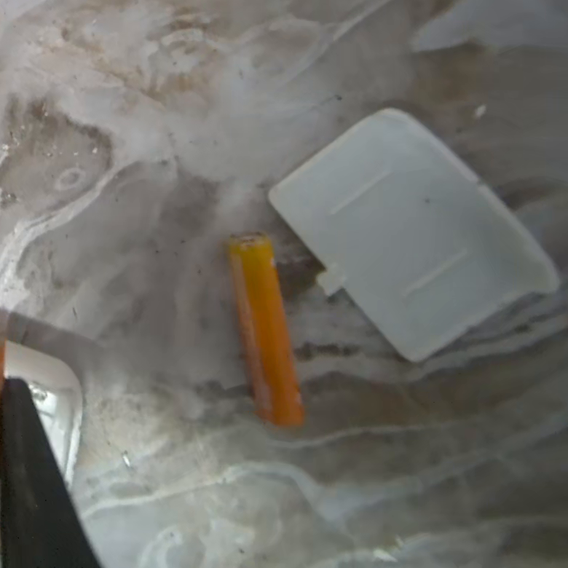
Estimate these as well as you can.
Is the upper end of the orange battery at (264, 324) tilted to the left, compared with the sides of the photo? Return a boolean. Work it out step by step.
Ends: upper (248, 233); lower (281, 426)
Result: true
